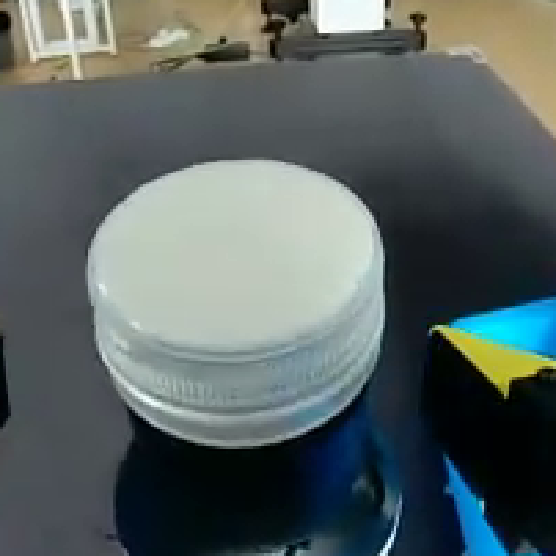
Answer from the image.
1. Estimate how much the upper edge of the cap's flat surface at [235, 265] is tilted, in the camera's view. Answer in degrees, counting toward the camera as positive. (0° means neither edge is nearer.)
-44
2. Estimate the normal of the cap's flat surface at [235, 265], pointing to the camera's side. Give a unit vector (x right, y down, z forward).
x=-0.05, y=-0.67, z=-0.74
